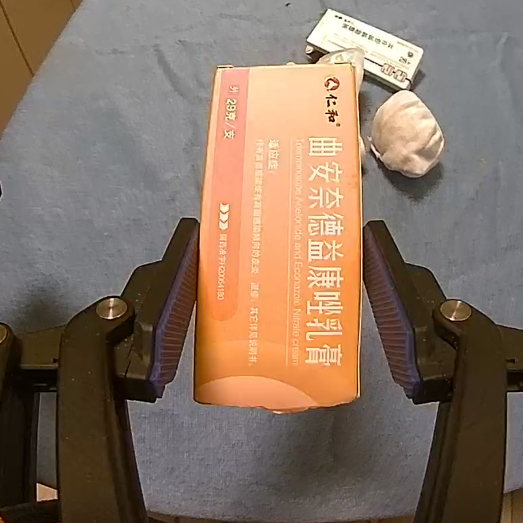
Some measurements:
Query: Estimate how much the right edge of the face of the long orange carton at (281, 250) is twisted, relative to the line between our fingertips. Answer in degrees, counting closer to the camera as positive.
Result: 5
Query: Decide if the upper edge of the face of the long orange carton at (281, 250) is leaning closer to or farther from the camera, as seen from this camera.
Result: Farther
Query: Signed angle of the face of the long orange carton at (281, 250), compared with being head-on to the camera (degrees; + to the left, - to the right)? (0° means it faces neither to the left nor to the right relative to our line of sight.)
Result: 4
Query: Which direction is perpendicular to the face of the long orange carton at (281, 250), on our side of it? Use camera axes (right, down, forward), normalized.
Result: x=-0.11, y=-0.14, z=-0.98
